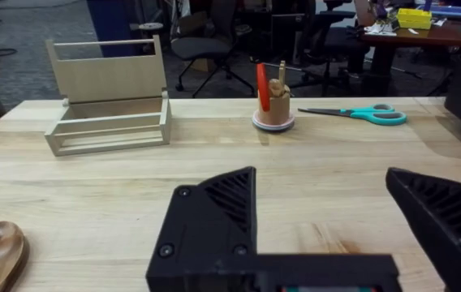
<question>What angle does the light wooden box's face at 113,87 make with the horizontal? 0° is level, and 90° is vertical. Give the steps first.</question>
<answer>Normal (right, down, forward): [0.12, 0.43, -0.90]
Up: [-0.05, -0.82, -0.57]
Result: 81 degrees</answer>
